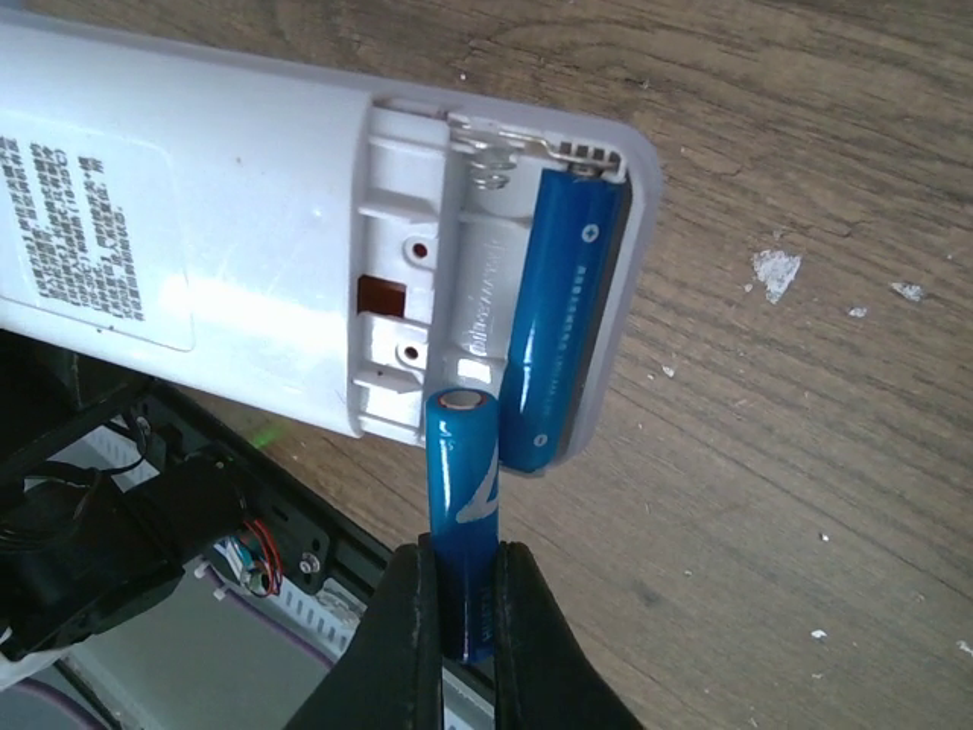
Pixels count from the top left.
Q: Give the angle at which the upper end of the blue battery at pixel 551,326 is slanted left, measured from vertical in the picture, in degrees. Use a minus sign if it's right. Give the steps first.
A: Ends: upper 587,175; lower 517,470
Result: -13
